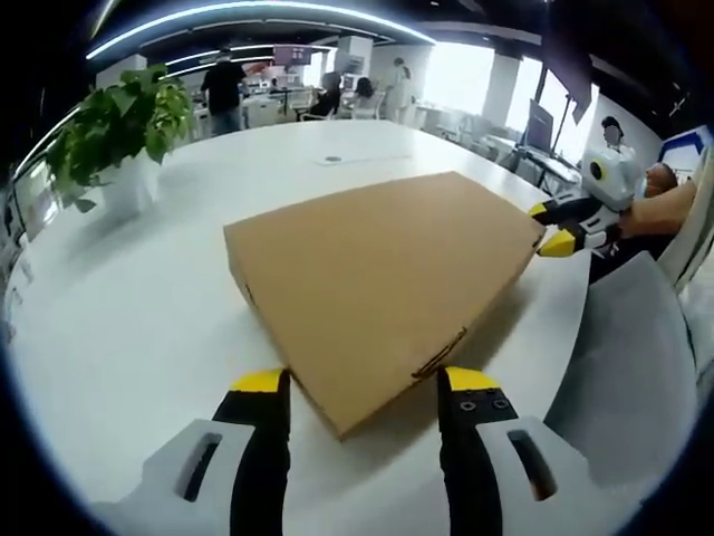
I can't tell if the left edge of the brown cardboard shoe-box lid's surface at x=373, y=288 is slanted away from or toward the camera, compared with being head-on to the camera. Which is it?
toward
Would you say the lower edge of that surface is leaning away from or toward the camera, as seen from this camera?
toward
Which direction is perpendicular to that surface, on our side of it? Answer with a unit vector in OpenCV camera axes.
[0.09, -0.70, -0.70]
